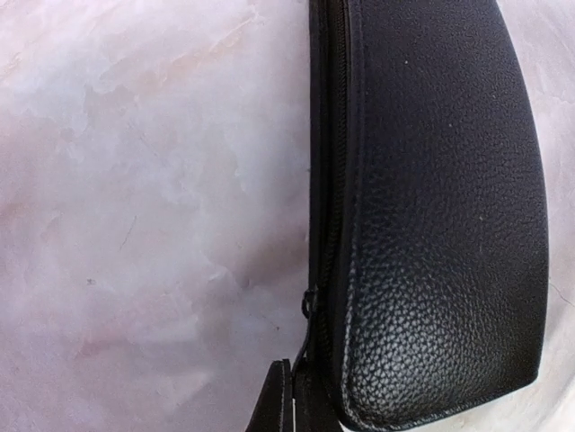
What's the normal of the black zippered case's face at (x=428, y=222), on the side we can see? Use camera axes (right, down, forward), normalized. x=0.24, y=-0.17, z=-0.95
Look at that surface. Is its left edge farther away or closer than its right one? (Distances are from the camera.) closer
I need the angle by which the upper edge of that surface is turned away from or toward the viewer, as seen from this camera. 11° away
